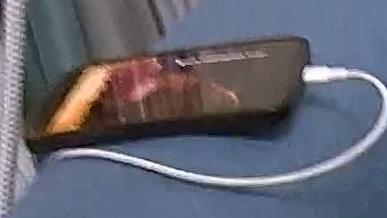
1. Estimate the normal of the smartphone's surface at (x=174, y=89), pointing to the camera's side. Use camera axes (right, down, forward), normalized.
(-0.26, -0.81, -0.52)
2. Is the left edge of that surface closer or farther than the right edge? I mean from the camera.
farther
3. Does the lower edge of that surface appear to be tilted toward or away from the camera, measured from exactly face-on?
toward the camera
